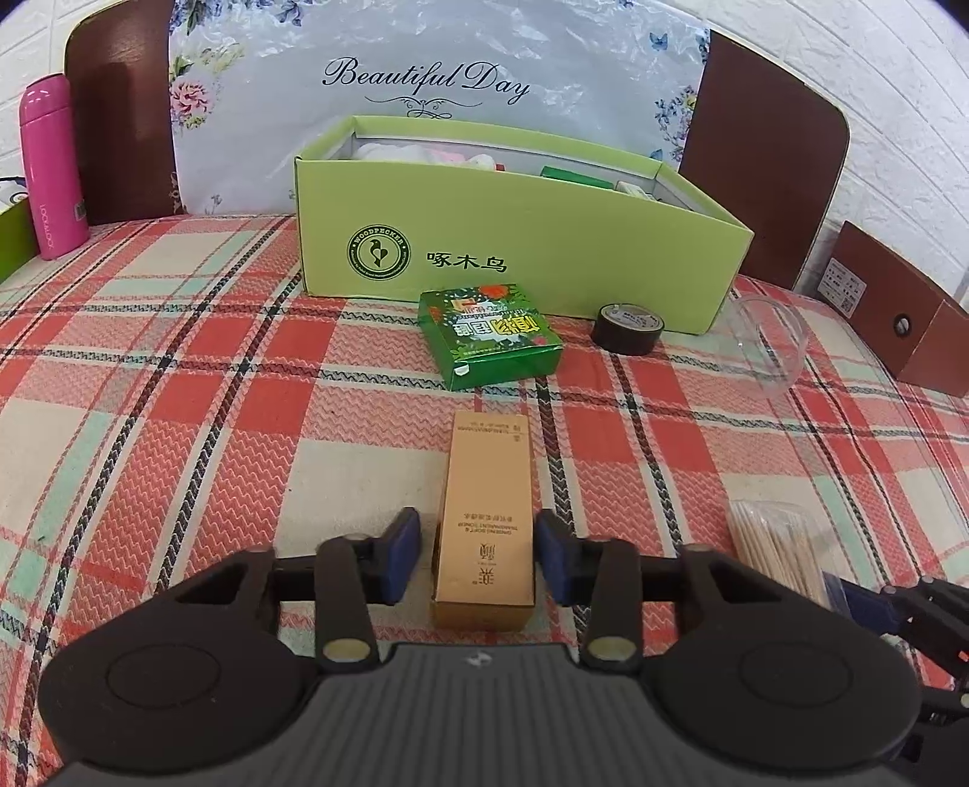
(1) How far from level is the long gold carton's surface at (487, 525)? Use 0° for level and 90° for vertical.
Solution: 4 degrees
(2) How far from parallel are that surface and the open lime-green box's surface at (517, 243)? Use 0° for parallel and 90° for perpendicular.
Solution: 89 degrees
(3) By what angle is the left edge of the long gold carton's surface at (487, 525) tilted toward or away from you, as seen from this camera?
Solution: Toward me by 6 degrees
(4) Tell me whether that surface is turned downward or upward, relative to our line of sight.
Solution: Upward
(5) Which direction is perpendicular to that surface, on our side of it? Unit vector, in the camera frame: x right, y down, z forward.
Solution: [0.09, -0.72, -0.69]
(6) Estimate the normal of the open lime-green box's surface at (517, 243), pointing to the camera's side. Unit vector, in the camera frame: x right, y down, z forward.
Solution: [0.06, 0.71, -0.70]
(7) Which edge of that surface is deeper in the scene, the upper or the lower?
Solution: The lower edge
